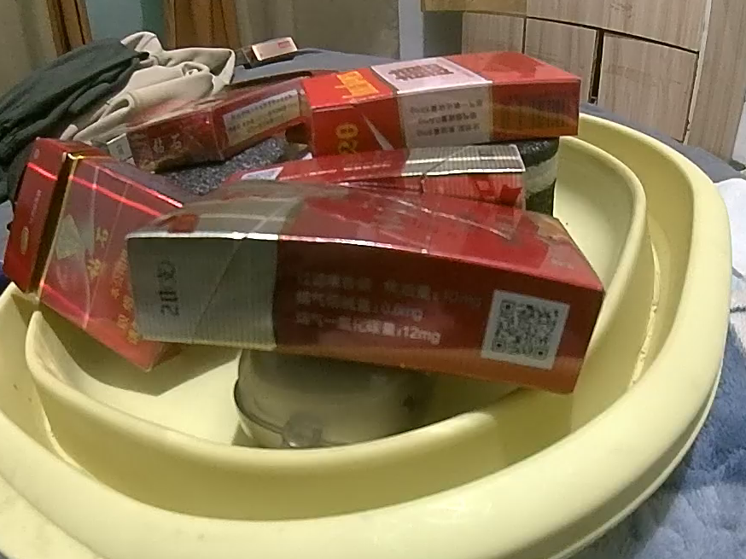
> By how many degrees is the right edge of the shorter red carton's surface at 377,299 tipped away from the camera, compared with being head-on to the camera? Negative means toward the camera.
-10
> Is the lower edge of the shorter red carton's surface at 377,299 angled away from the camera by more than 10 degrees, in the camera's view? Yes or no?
Yes.
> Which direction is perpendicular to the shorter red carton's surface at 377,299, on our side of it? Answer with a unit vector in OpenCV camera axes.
[-0.16, 0.30, -0.94]
